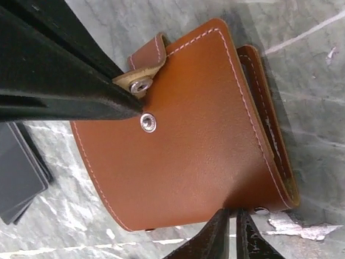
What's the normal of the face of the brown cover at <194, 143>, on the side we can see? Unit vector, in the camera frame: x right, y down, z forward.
[-0.55, 0.29, -0.79]
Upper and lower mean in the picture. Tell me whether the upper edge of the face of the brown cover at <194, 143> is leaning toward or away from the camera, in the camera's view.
toward
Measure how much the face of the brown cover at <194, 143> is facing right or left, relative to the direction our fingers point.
23° left
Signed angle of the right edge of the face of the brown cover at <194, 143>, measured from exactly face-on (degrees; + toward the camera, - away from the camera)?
31
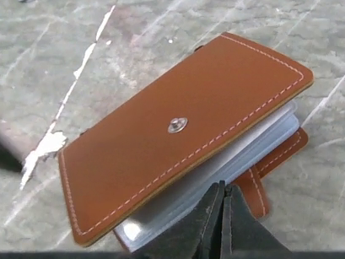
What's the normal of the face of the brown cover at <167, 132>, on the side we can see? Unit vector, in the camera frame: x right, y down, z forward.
[-0.46, -0.70, -0.55]
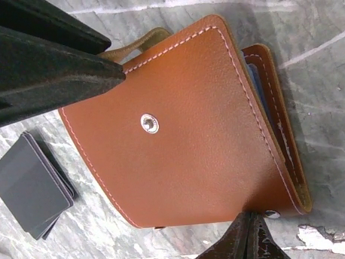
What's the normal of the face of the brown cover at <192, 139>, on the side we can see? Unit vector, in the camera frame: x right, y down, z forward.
[-0.54, 0.38, -0.75]
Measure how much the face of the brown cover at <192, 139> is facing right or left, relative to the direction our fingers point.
19° left
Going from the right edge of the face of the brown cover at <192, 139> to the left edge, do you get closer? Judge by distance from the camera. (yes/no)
no
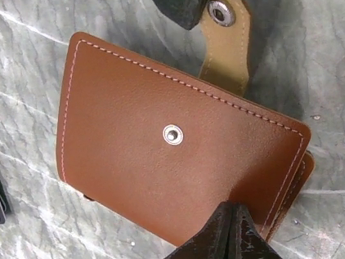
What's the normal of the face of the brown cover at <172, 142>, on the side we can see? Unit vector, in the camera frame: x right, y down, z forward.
[-0.43, 0.26, -0.87]
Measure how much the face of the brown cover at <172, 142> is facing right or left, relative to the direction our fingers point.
15° left
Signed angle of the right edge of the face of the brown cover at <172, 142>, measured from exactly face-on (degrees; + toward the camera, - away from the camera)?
26
